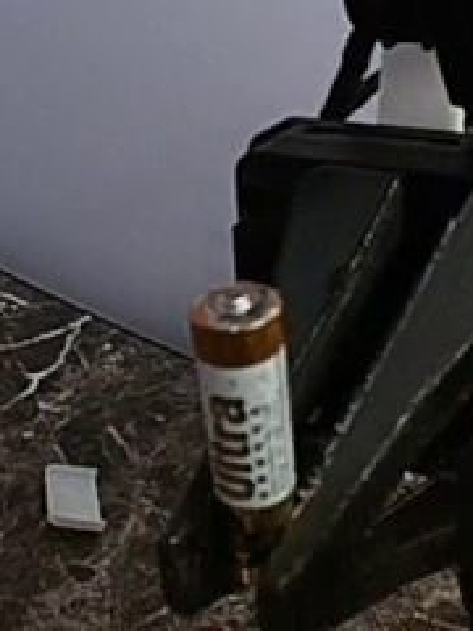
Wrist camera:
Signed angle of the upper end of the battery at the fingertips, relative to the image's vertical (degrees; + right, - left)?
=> -6
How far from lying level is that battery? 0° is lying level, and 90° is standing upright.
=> 69°.
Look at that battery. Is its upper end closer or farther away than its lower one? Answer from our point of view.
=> Closer.
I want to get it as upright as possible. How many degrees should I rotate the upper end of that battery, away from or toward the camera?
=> Turn it 12° away from the camera.
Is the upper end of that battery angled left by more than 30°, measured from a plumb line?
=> No.
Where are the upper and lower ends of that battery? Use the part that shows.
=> (235, 284) and (266, 564)
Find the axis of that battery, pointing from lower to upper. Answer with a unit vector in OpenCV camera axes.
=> [-0.10, -0.82, -0.56]
